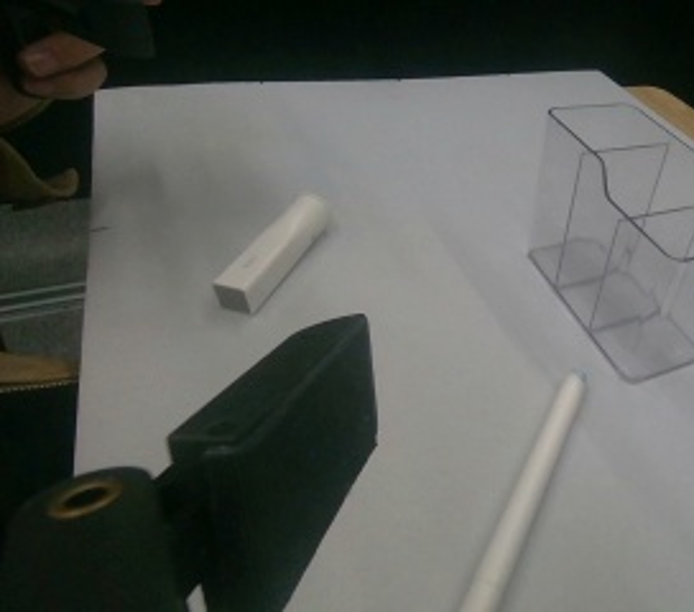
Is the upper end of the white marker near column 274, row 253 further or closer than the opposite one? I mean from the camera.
Further.
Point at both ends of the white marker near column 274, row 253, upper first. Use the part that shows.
column 323, row 202 and column 224, row 307
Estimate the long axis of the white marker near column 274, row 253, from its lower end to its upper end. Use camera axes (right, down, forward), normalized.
x=0.43, y=-0.65, z=0.63
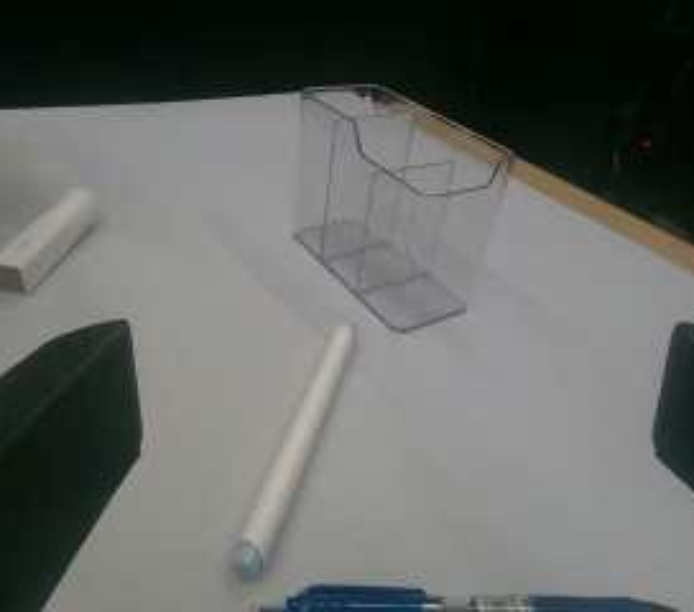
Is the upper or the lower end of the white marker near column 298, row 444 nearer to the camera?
The lower end.
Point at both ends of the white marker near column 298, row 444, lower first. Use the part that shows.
column 241, row 577 and column 349, row 324
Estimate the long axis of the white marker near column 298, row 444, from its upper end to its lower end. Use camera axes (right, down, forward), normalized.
x=-0.25, y=0.55, z=-0.80
